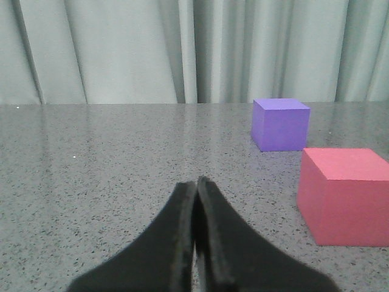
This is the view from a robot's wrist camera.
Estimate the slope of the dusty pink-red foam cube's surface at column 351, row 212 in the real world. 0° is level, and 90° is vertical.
90°
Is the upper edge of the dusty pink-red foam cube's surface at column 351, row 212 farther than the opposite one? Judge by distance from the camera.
no
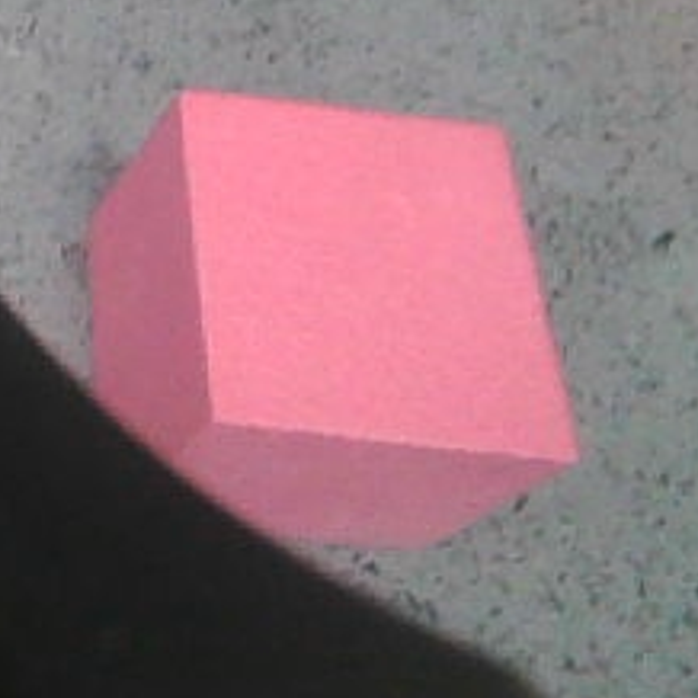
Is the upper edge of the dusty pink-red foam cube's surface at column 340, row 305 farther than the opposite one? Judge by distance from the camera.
yes
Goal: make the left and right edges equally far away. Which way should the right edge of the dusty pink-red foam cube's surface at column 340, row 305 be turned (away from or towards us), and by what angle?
turn it towards us by 25°
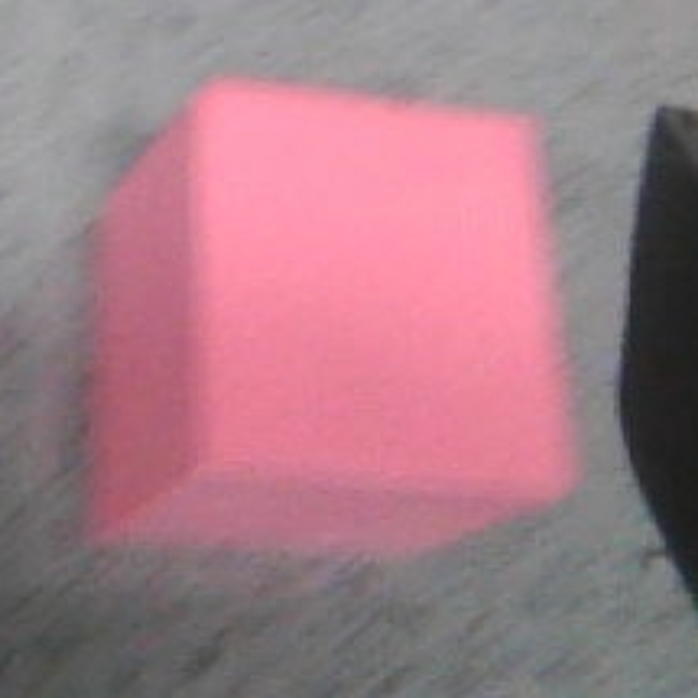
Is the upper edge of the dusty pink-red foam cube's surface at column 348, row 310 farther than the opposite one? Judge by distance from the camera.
yes
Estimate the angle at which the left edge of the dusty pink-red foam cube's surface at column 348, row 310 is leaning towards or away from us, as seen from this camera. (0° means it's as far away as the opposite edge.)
towards by 22°
